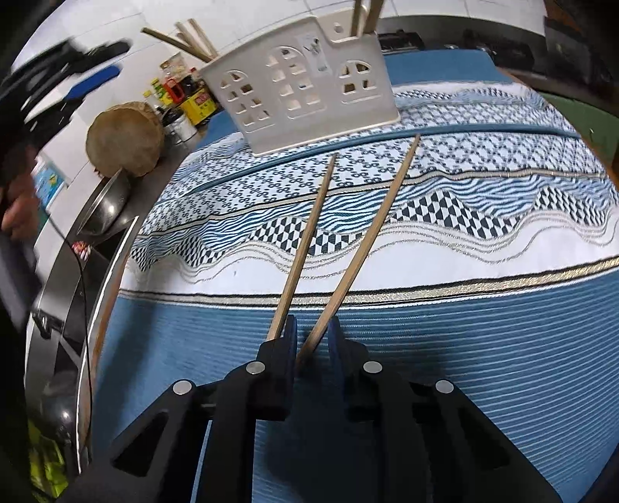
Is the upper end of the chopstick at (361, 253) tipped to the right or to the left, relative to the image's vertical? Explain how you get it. Ends: upper (418, 135); lower (295, 368)
Result: to the right
